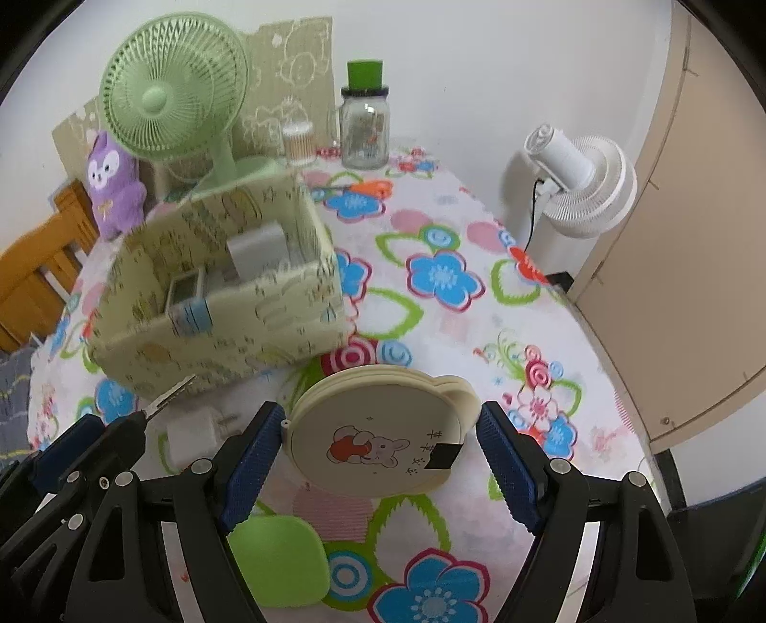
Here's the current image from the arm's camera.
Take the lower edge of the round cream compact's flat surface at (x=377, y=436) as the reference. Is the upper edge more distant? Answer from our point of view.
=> no
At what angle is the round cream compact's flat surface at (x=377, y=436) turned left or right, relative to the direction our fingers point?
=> right by 5 degrees
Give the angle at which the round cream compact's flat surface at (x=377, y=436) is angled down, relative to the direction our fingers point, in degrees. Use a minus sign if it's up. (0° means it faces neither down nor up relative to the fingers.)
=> 5
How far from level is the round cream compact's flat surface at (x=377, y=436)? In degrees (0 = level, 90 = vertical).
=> 54 degrees
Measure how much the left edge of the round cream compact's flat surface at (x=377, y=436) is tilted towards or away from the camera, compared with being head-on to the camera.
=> towards by 6 degrees
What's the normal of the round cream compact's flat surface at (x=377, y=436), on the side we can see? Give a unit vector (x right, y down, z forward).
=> x=0.10, y=0.29, z=-0.95
